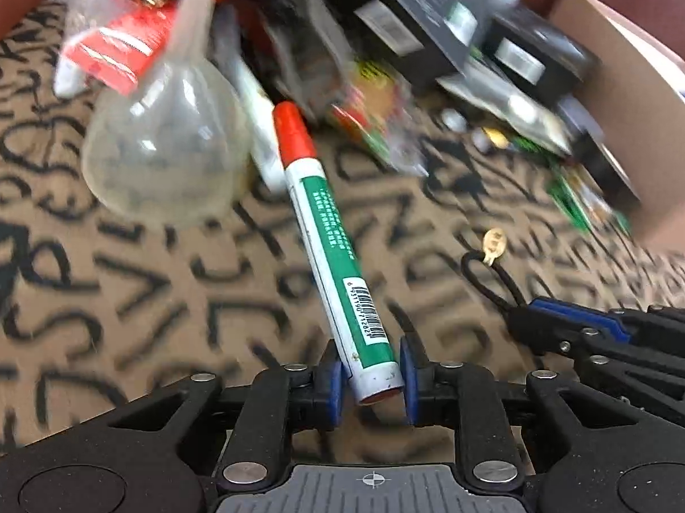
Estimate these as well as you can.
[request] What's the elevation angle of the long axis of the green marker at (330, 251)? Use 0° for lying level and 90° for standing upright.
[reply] 0°
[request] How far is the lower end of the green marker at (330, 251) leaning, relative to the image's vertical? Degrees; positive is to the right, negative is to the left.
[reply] 19
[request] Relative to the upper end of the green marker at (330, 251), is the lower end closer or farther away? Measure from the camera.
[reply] closer
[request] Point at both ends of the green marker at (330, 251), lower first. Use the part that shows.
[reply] (384, 399) and (280, 102)
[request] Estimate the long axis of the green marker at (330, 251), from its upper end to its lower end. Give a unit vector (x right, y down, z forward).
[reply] x=0.30, y=0.83, z=-0.47
